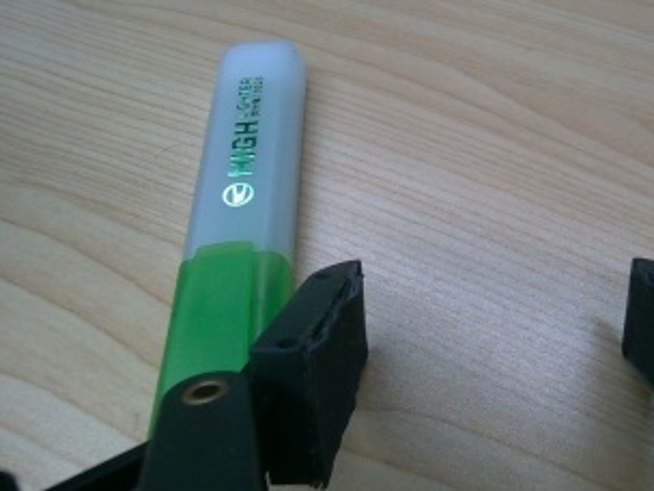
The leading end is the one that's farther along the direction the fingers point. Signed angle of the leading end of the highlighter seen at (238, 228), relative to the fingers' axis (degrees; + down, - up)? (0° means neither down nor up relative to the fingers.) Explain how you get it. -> Ends: upper (277, 37); lower (200, 422)
Axis, lower to upper (right, down, forward): [0.06, -0.83, 0.55]
Fingers: [0.25, -0.28, 0.93]
Result: -40
